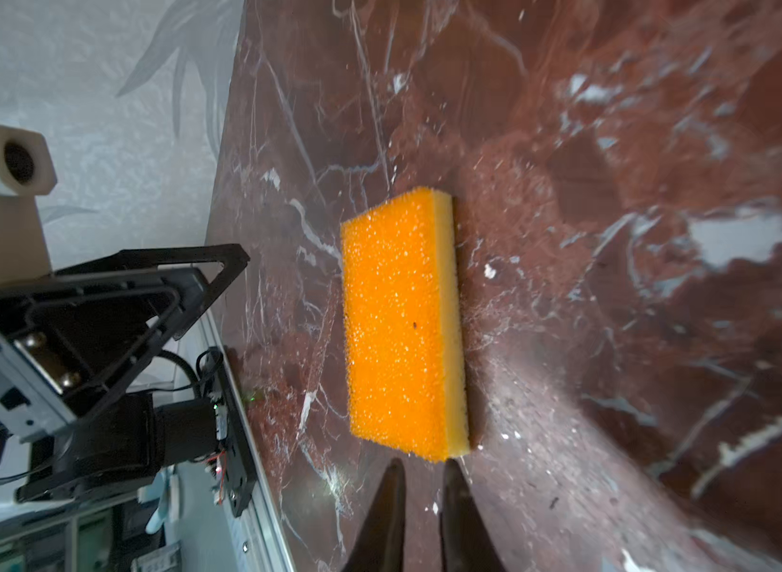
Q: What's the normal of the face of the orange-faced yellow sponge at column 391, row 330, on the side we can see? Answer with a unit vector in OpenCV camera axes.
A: x=-0.76, y=-0.04, z=-0.65
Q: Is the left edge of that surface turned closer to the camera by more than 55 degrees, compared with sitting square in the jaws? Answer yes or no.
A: No
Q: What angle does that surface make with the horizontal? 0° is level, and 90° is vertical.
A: 0 degrees
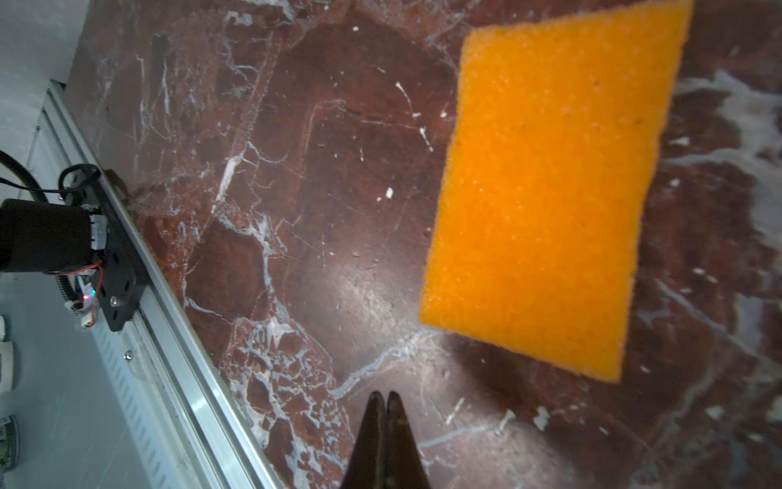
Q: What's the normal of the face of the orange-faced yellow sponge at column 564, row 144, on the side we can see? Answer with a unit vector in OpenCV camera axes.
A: x=-0.43, y=-0.07, z=-0.90
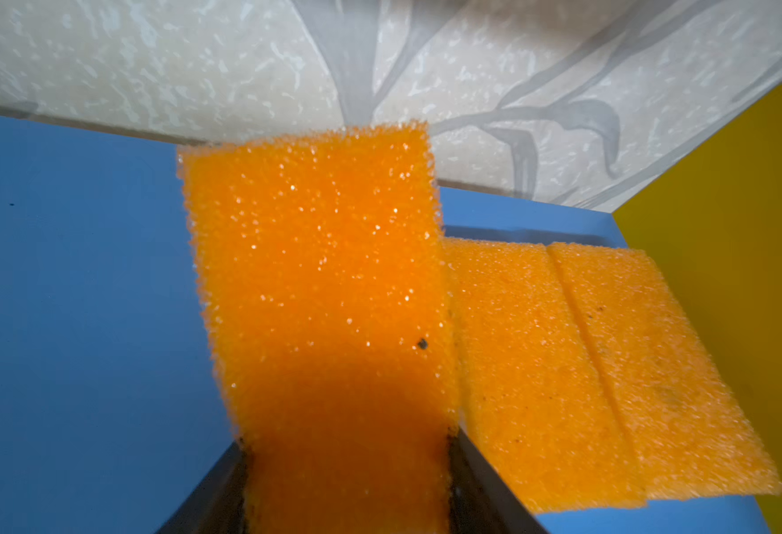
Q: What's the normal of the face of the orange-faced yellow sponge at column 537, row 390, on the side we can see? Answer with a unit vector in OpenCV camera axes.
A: x=0.25, y=-0.49, z=-0.84
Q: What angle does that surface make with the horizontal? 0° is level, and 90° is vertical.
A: 1 degree
